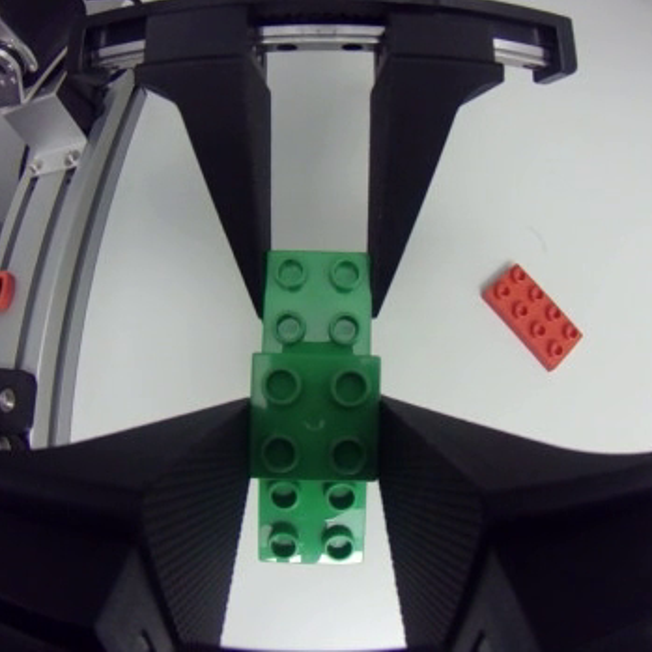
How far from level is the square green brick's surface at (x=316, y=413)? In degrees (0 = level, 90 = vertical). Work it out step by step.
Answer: Normal (right, down, forward): (0.01, -0.06, -1.00)
Up: (-0.07, -0.31, -0.95)
Result: 16°
